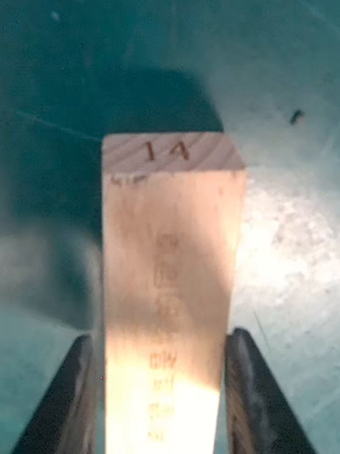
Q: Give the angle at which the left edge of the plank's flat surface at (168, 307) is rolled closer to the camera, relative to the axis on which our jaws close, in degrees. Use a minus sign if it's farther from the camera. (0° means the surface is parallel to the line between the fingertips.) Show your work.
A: Normal (right, down, forward): x=0.11, y=0.58, z=-0.81
Line between the fingertips: x=1.00, y=-0.01, z=0.04
Result: 4
